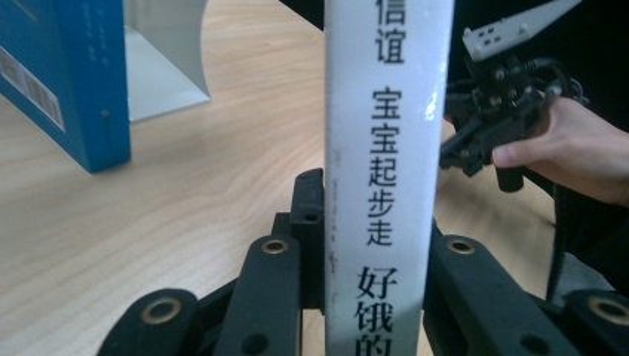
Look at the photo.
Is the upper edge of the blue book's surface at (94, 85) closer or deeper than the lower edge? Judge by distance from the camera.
Closer
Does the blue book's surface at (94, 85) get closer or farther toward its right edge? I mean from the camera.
Farther
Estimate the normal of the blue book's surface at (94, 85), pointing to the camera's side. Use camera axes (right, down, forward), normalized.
(0.68, 0.67, -0.29)
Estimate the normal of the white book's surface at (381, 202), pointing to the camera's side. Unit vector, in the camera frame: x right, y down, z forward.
(-0.05, 0.27, -0.96)
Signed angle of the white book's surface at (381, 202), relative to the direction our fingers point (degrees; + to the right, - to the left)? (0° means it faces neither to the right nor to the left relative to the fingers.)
-3
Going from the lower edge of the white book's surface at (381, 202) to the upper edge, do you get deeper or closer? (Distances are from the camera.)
Closer
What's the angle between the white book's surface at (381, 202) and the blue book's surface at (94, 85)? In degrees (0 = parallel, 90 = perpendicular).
65 degrees
